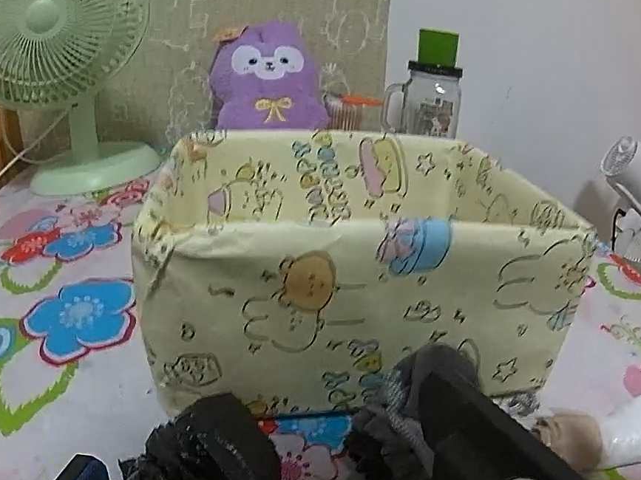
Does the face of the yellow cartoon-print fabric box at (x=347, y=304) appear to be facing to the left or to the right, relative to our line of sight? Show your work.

Normal (right, down, forward): [0.19, 0.46, -0.87]
Result: Right.

